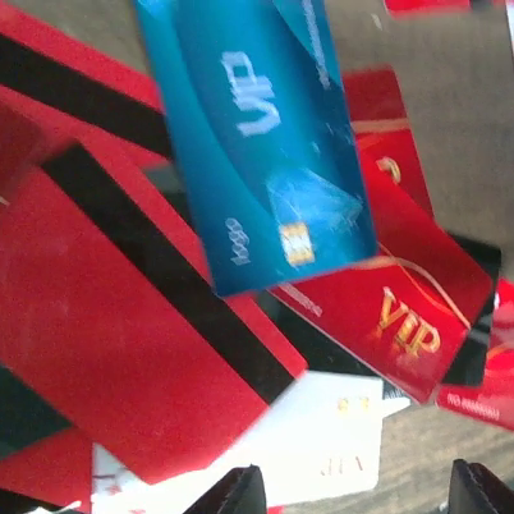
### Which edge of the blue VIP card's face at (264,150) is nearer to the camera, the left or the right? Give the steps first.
Normal (right, down, forward): (0.30, -0.06, -0.95)
Result: Left.

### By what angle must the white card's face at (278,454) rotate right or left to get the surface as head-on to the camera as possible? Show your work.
Normal (right, down, forward): (0.30, -0.03, -0.95)
Result: Turn it 21° left.

